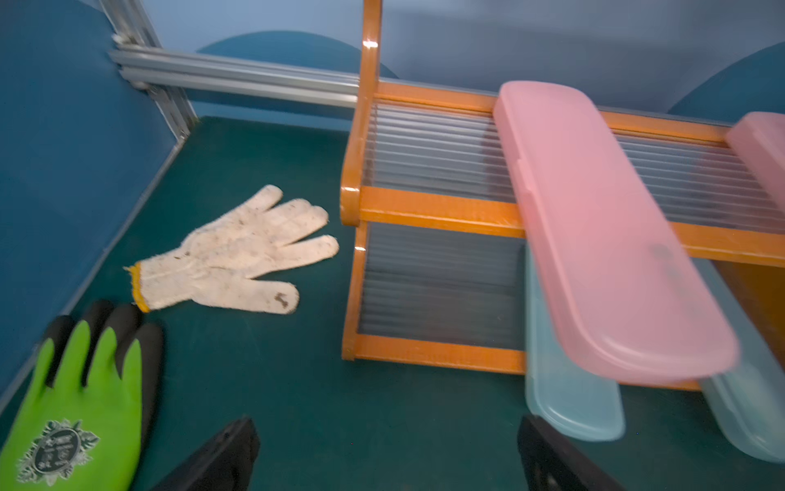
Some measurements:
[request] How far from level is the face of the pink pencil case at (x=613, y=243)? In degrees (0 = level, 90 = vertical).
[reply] 2 deg.
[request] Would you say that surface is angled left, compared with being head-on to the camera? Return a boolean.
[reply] False
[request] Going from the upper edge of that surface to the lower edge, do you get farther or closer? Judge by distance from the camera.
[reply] Closer.
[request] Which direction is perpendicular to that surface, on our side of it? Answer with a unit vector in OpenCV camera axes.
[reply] x=0.08, y=-0.56, z=-0.82
